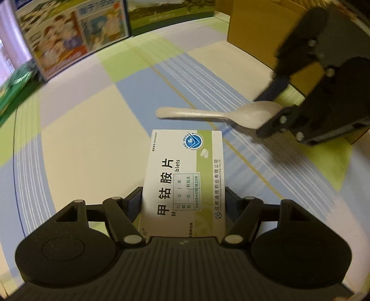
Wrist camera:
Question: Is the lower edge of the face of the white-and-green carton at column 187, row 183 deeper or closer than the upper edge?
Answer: Closer.

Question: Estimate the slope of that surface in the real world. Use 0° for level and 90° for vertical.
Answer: 4 degrees.

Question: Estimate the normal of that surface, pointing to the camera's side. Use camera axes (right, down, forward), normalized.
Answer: x=0.00, y=-0.53, z=-0.85

